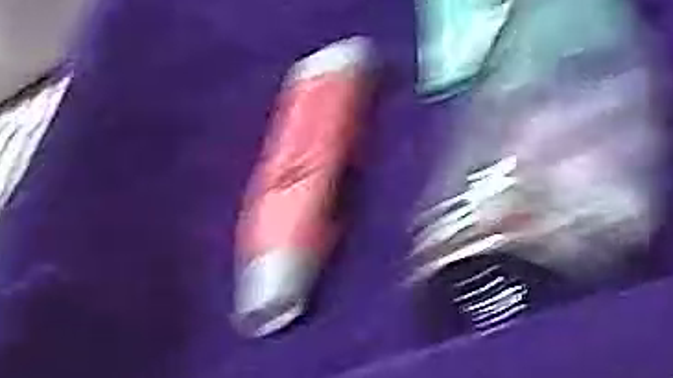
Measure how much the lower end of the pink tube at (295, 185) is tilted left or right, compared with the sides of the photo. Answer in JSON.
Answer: {"direction": "left", "degrees": 15}
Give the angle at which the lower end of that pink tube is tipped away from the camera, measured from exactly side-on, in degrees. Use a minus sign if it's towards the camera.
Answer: -52
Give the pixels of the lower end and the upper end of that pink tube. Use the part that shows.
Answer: (260, 339) and (339, 33)
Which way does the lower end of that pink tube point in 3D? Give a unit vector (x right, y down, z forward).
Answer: x=-0.12, y=0.62, z=-0.78
